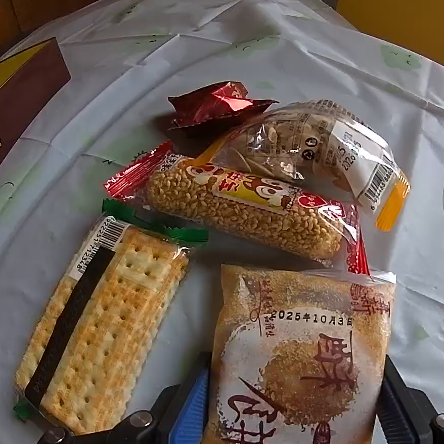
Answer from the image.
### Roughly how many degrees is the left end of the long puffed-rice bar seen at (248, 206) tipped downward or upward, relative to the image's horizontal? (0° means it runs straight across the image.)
Upward by 17°.

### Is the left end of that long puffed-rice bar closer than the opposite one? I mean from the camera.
No.

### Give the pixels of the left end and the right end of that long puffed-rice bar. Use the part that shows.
(147, 179) and (348, 238)

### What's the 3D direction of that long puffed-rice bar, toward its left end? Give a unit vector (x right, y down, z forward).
[-0.93, -0.29, 0.23]

